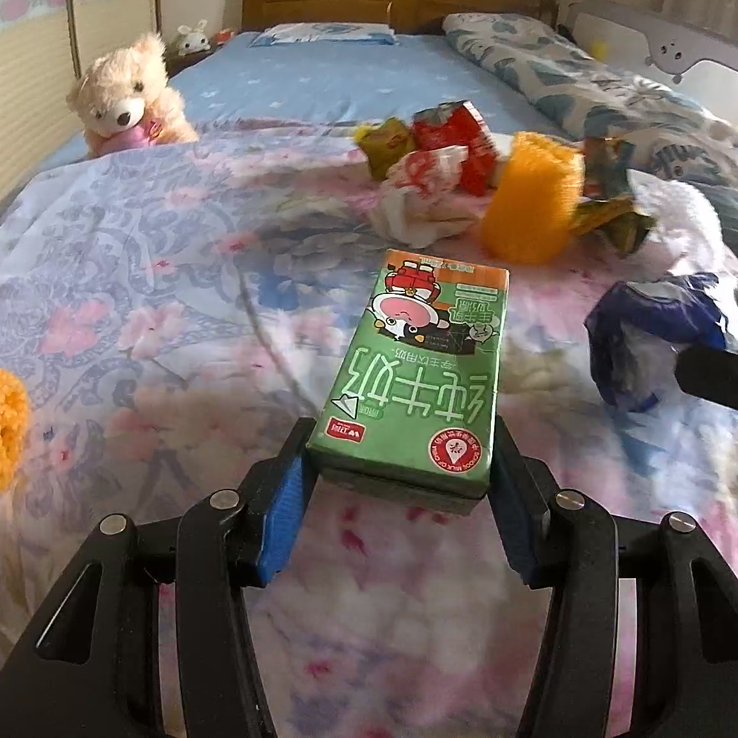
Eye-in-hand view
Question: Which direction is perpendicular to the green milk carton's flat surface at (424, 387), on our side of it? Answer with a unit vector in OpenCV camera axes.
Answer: x=-0.02, y=-0.57, z=-0.82

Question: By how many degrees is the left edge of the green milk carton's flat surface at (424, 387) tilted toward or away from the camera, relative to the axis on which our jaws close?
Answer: 1° toward the camera.

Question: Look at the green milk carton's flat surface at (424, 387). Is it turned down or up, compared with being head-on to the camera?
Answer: Up.

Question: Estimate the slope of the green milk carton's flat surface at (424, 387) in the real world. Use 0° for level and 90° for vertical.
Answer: 3°.

